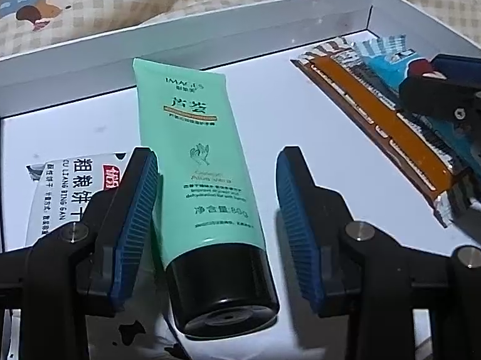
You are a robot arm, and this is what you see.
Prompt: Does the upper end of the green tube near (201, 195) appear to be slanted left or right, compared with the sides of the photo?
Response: Left

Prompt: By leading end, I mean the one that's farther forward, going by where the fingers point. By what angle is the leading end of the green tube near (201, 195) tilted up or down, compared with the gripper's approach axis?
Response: Up by 12 deg

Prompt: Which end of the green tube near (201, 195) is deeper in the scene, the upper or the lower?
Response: The upper end

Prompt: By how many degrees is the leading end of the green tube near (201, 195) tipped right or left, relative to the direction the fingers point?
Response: Left by 9 deg

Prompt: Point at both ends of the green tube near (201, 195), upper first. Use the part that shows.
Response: (176, 51) and (229, 336)

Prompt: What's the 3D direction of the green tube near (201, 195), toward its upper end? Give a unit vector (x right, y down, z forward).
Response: x=-0.21, y=-0.70, z=0.69

